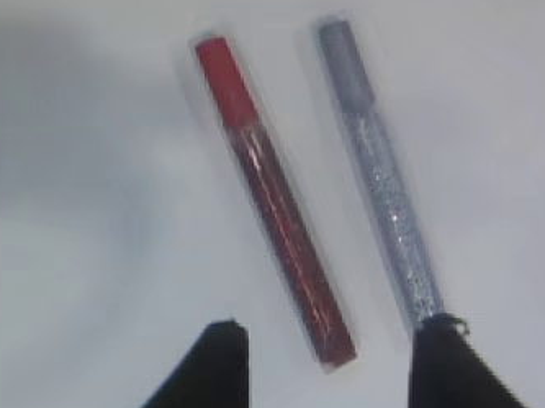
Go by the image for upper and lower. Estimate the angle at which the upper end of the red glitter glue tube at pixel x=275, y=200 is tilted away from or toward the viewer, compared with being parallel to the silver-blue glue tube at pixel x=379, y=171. Away from the viewer by 2 degrees.
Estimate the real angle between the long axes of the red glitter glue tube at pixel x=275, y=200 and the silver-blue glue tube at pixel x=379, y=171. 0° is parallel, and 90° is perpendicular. 4 degrees.
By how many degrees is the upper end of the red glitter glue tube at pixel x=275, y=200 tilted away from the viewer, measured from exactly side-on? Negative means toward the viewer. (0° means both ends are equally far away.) -2
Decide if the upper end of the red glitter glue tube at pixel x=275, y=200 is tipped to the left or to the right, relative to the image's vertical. To the left.
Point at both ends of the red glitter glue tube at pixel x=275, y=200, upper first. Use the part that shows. x=208, y=37 and x=342, y=365
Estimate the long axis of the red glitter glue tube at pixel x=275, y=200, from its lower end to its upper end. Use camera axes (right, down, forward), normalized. (-0.38, -0.93, -0.03)
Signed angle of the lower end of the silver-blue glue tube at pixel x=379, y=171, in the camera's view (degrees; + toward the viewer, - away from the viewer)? -4
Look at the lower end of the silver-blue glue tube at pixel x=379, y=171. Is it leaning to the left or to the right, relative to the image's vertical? To the right.
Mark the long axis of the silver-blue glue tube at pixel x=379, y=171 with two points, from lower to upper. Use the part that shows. x=429, y=325 and x=330, y=19
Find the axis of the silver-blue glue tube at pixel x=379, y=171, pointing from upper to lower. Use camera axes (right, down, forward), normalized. (0.31, 0.95, 0.06)
